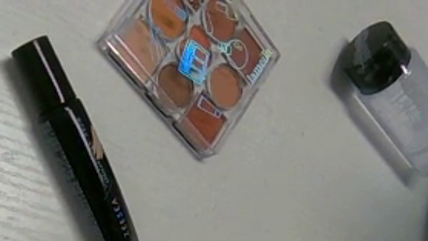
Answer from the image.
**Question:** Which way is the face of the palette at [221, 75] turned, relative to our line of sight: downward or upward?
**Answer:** upward

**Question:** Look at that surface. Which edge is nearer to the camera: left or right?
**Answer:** the left edge

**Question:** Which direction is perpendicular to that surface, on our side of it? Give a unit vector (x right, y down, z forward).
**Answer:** [0.61, -0.21, -0.76]

